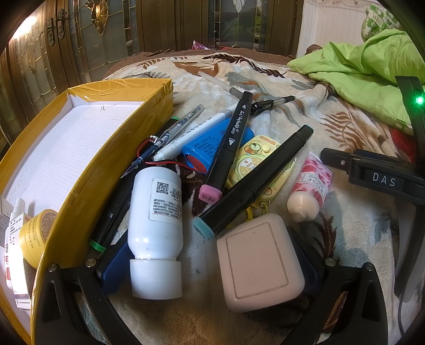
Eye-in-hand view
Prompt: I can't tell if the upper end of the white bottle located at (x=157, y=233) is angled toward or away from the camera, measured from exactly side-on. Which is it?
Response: away from the camera

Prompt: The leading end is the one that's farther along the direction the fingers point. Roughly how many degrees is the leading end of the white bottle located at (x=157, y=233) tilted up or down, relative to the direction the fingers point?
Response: 46 degrees up

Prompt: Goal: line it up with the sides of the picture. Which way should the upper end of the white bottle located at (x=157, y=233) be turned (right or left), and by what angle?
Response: turn it 1 degree left

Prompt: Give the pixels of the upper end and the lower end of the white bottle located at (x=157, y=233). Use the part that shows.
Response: (x=161, y=167) and (x=158, y=299)

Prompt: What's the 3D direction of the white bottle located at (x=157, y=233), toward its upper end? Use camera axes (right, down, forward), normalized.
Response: (-0.06, -0.86, 0.51)

